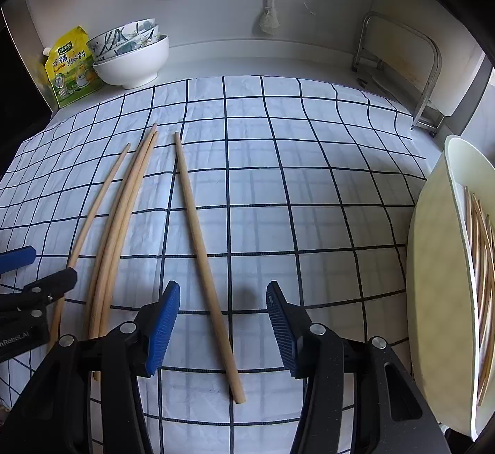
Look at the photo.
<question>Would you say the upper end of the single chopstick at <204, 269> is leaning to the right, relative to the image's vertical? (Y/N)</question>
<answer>N</answer>
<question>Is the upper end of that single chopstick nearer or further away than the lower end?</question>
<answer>Further away.</answer>
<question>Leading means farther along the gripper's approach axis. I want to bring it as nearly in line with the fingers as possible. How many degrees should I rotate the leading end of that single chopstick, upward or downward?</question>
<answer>Turn it 50° down.</answer>
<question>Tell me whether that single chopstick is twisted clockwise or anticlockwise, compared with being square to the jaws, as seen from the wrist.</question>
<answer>Anticlockwise.</answer>
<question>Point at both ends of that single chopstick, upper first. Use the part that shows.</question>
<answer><175, 132> and <240, 404></answer>
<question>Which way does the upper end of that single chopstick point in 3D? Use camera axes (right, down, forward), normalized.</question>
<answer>(-0.30, -0.86, 0.42)</answer>
